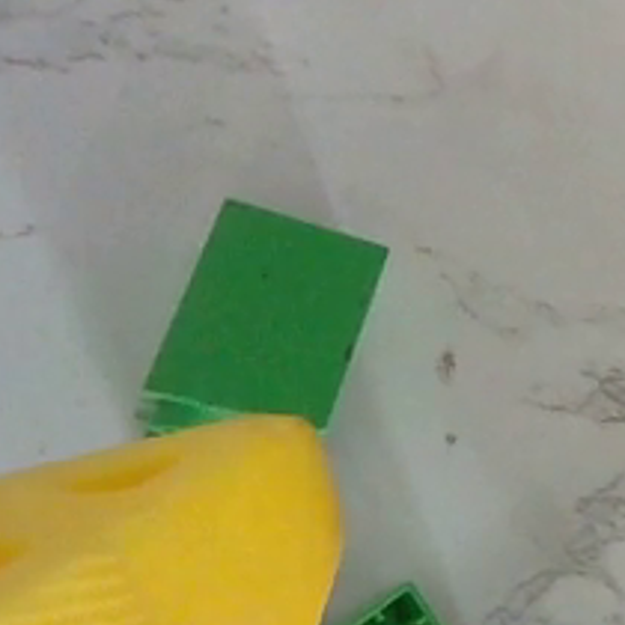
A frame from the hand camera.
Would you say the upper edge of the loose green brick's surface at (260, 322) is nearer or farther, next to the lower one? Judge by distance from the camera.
farther
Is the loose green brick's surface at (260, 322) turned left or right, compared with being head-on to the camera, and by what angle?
6° right
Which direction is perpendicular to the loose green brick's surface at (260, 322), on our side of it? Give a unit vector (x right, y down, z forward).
x=0.14, y=-0.21, z=-0.97
